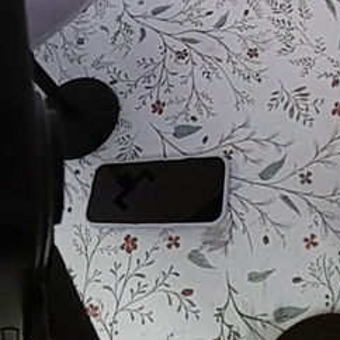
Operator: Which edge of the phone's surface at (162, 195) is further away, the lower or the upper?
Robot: Upper.
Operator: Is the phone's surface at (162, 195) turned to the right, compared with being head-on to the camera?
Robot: No.
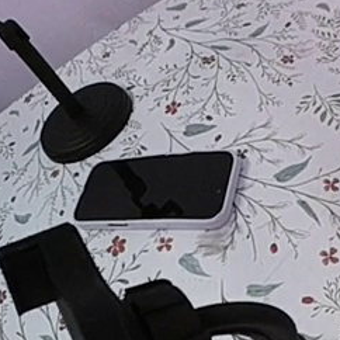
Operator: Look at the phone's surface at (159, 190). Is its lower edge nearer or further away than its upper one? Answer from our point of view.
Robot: Nearer.
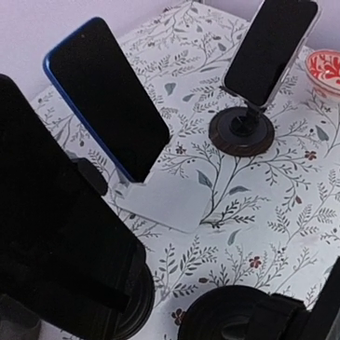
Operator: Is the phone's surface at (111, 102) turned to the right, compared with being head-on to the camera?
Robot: Yes.
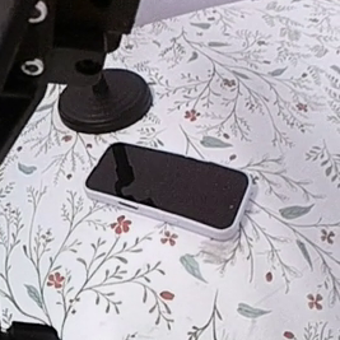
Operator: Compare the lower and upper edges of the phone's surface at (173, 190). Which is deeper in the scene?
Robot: Upper.
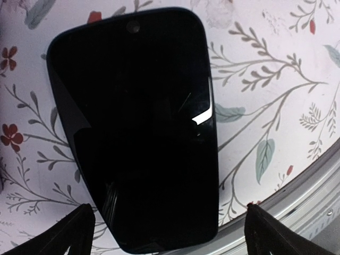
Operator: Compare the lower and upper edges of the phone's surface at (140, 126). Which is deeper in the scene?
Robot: Lower.
